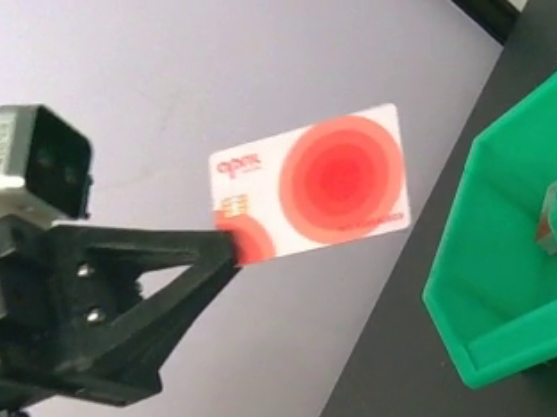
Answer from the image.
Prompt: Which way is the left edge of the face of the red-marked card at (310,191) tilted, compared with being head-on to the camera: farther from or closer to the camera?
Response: farther from the camera

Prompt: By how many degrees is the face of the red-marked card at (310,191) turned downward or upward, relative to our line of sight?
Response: upward by 19°

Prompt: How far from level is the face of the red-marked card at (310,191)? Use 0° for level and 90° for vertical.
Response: 58°

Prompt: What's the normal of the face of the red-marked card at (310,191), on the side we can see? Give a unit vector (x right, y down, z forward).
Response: (-0.30, -0.29, -0.91)

